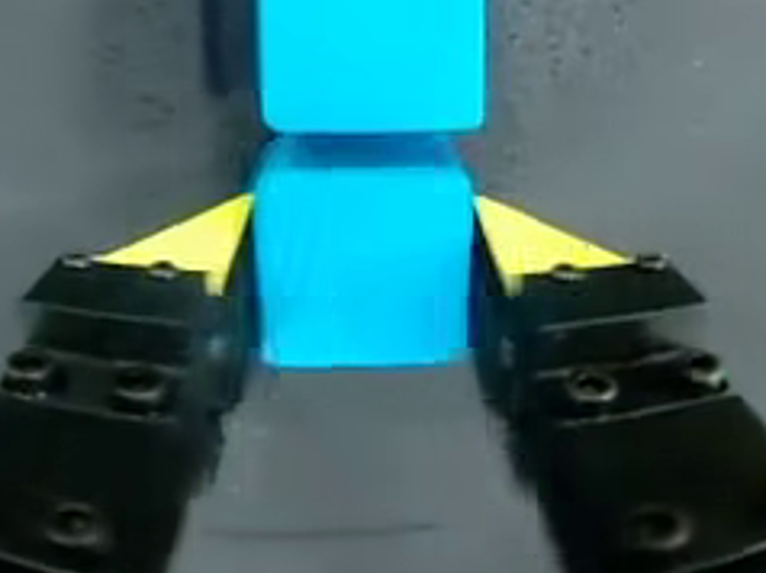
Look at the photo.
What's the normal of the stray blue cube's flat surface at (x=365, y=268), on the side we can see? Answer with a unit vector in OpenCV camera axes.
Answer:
x=0.07, y=0.37, z=-0.93
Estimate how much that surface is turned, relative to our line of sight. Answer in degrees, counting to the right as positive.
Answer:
3
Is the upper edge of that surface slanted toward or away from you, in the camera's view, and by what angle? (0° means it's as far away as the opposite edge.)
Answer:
20 degrees toward me.
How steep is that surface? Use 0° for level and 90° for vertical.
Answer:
3 degrees.
